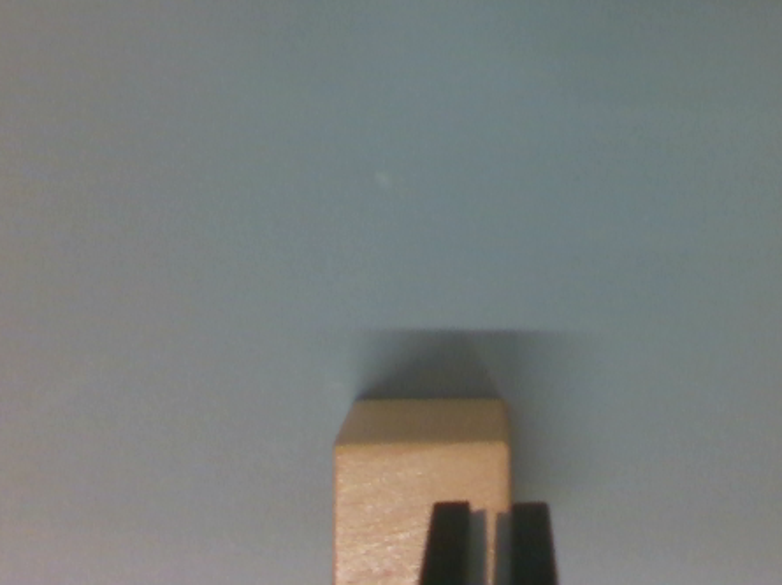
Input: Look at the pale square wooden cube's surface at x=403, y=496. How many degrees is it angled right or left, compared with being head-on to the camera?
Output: Left by 4 deg.
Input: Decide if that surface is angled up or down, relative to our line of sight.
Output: Down.
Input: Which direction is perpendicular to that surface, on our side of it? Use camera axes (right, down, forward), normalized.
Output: [-0.09, 0.16, -0.98]
